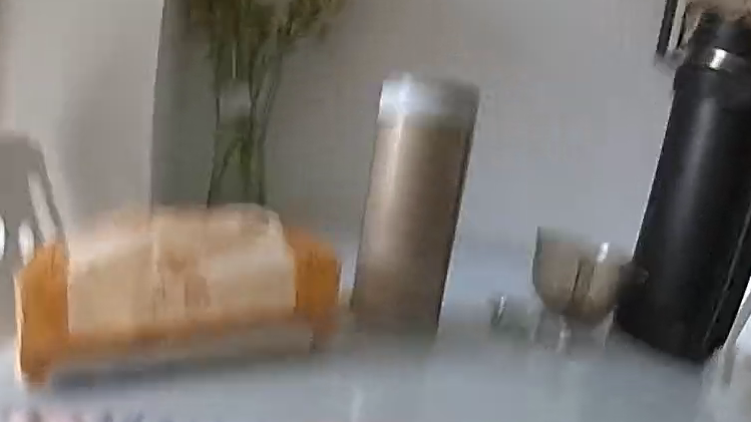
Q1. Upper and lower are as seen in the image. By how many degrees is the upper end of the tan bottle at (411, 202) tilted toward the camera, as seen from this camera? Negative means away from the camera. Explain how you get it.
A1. Ends: upper (433, 77); lower (389, 331)
Axis, lower to upper (right, down, forward): x=0.14, y=-0.99, z=-0.09
Result: 4

